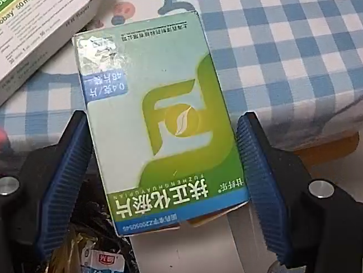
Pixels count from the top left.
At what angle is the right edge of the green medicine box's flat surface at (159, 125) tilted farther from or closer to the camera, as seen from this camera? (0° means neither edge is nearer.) 2 degrees farther from the camera
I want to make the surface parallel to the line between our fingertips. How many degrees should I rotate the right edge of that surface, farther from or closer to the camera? turn it 3 degrees closer to the camera
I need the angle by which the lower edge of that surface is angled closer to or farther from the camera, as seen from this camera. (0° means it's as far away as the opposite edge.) 6 degrees closer to the camera
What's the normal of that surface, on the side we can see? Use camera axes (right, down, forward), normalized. [0.10, -0.07, -0.99]
